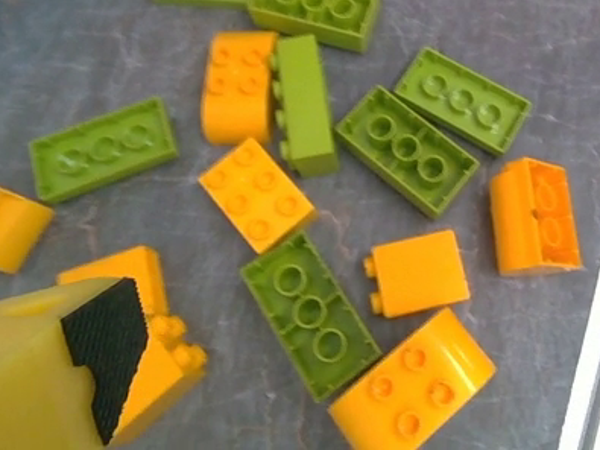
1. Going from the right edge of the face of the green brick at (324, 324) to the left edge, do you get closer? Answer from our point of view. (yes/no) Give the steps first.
Normal (right, down, forward): (-0.27, -0.24, -0.93)
Result: No.
